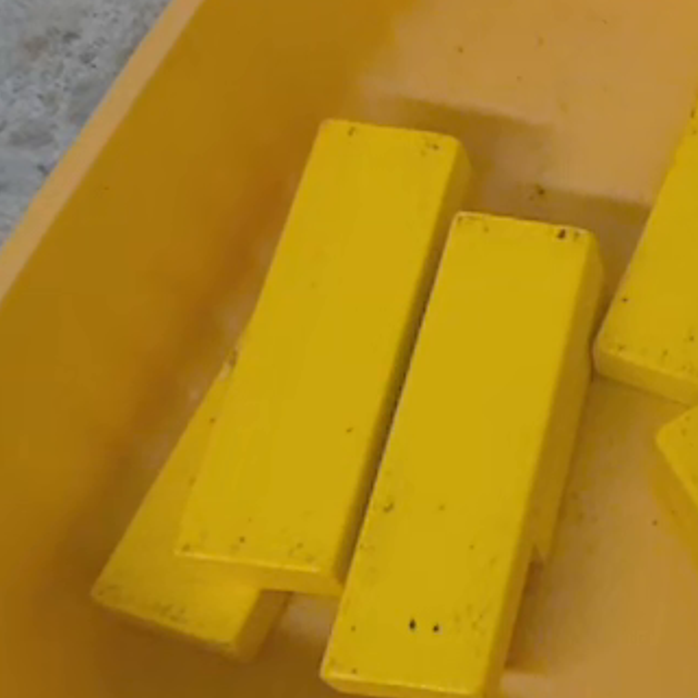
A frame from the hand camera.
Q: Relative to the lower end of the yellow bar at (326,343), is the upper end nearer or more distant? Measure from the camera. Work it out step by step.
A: Ends: upper (406,123); lower (239,580)
Axis, lower to upper (right, down, forward): (0.29, -0.90, 0.33)
Result: More distant.
